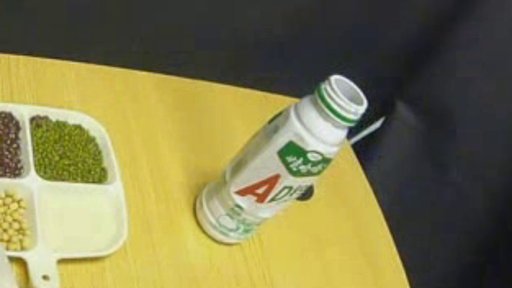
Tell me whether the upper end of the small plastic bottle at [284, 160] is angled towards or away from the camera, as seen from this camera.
Towards.
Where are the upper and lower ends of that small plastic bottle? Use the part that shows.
[353, 84] and [208, 234]
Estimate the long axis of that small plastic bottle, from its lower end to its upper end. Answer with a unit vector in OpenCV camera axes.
(0.55, -0.67, -0.50)
